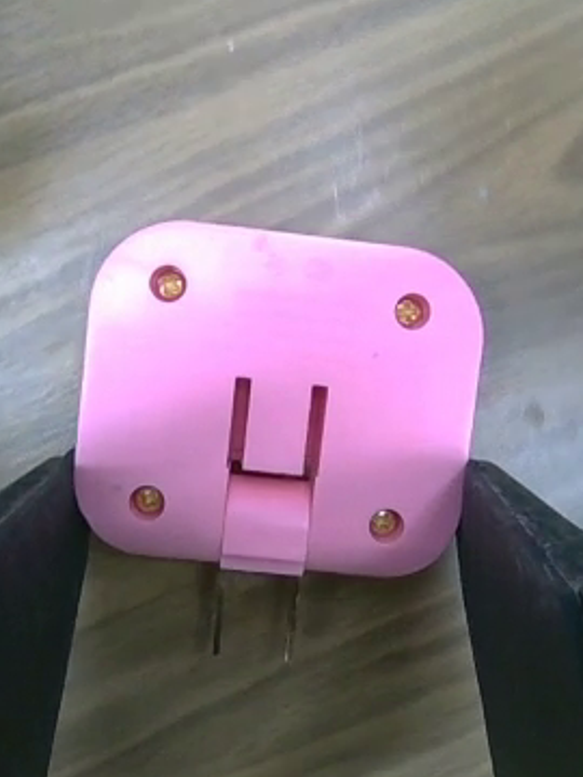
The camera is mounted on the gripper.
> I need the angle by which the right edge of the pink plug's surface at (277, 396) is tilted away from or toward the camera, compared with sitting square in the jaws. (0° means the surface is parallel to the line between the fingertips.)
3 degrees away from the camera.
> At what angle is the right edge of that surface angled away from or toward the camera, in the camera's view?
1 degree away from the camera.
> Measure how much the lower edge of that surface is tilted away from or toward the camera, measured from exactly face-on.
6 degrees away from the camera.
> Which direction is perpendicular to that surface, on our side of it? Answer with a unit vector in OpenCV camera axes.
(0.03, 0.10, -0.99)
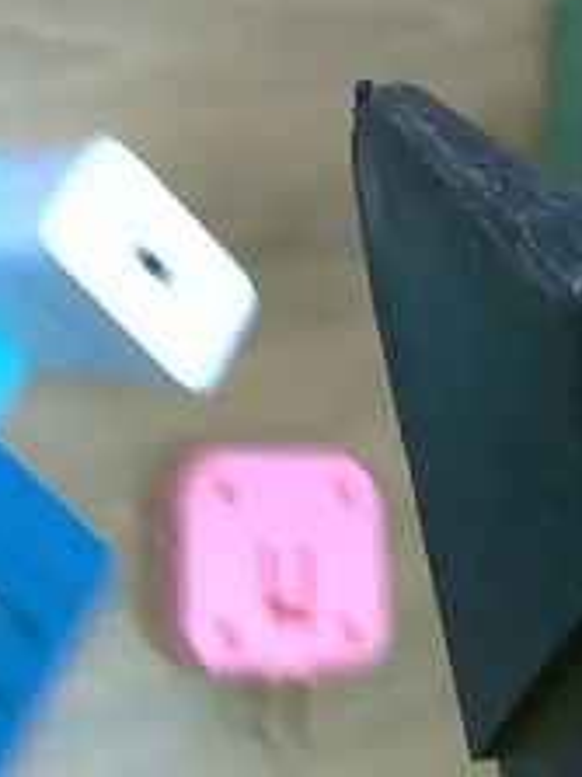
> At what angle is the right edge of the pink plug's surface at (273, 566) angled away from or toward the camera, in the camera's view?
33 degrees away from the camera.
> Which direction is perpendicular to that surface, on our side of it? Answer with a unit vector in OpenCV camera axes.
(0.56, -0.08, -0.82)
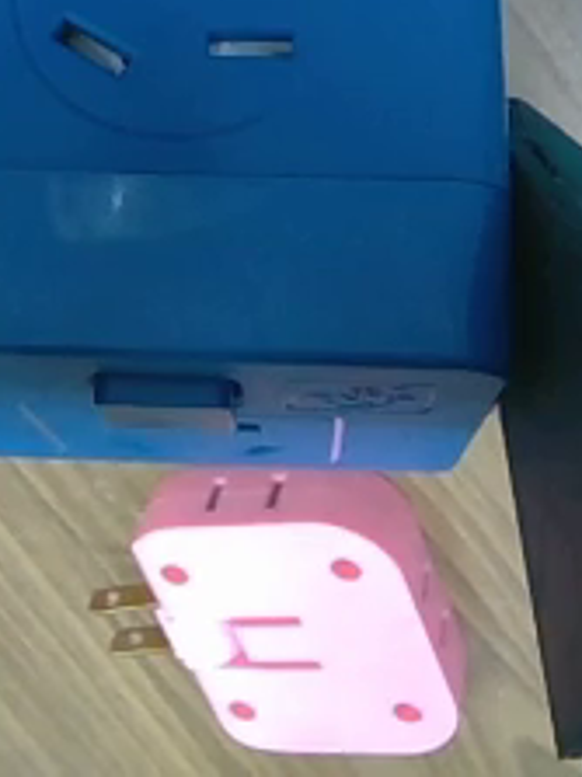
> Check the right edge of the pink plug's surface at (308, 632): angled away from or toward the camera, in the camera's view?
Toward the camera.
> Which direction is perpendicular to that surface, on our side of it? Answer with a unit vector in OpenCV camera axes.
(-0.21, 0.68, -0.70)
